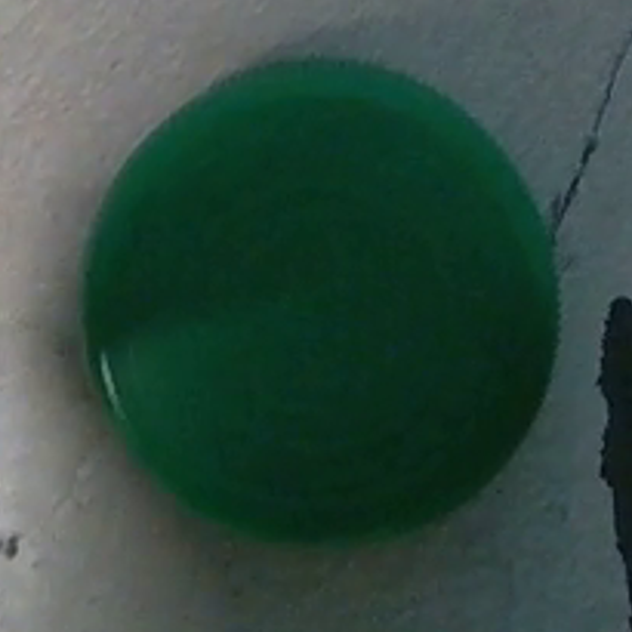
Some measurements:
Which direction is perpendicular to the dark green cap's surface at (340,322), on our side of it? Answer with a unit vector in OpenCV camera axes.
(-0.04, 0.22, -0.98)
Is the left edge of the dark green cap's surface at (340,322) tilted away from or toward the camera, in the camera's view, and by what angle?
1° away
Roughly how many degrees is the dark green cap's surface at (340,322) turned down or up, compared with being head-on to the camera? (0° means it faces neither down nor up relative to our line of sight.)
13° down
